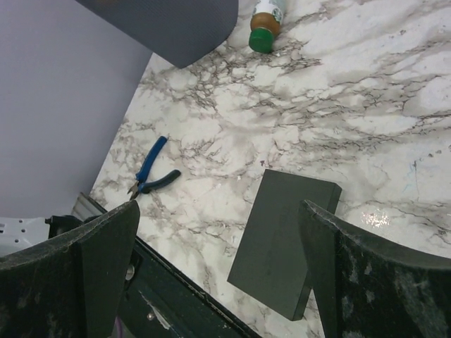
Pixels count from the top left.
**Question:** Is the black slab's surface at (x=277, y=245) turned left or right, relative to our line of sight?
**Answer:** left

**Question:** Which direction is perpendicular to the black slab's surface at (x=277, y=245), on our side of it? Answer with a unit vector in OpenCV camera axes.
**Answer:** x=-0.63, y=-0.30, z=-0.72

